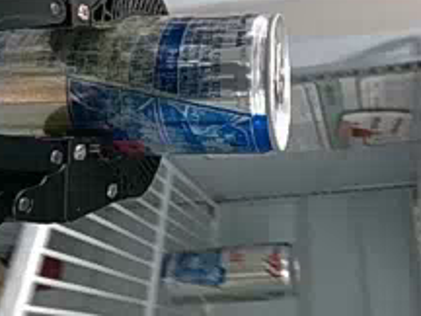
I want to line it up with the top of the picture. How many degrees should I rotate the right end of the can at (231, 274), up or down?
turn it 6° down
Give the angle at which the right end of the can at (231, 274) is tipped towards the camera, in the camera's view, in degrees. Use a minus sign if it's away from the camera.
16
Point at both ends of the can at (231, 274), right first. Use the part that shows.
(297, 268) and (161, 281)
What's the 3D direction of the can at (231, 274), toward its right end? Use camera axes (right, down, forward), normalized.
x=0.95, y=-0.10, z=-0.30
